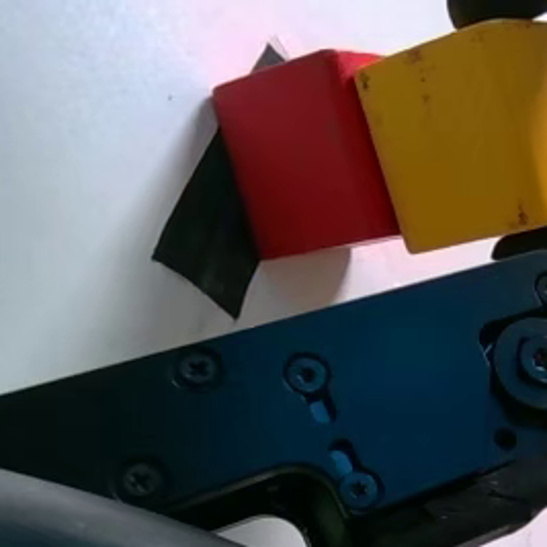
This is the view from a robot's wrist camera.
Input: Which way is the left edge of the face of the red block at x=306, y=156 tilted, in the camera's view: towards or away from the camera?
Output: Away from the camera.
